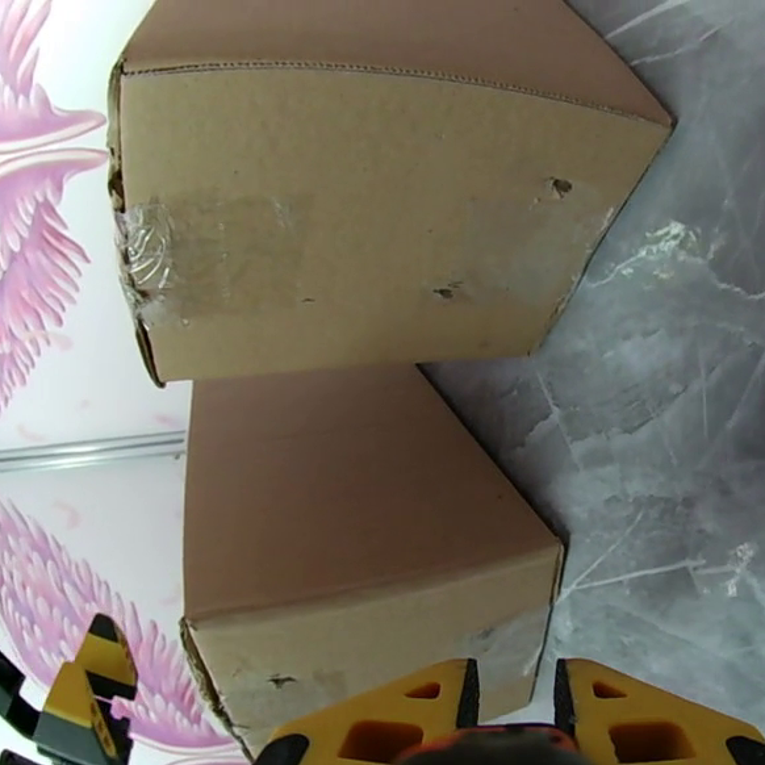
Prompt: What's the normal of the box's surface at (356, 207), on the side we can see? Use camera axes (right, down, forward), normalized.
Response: x=0.20, y=0.82, z=-0.53

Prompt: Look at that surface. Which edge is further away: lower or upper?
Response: lower

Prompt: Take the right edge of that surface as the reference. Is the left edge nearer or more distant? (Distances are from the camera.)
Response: nearer

